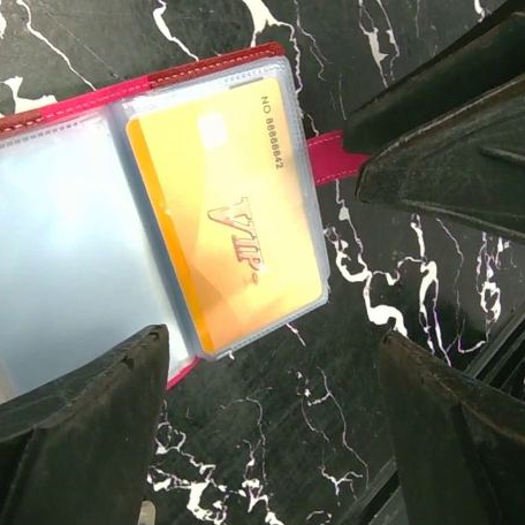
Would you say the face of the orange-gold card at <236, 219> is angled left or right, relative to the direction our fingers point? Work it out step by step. Normal (right, down, forward): (0.50, 0.25, -0.83)
Fingers: (0.02, -0.74, 0.67)
Result: Right.
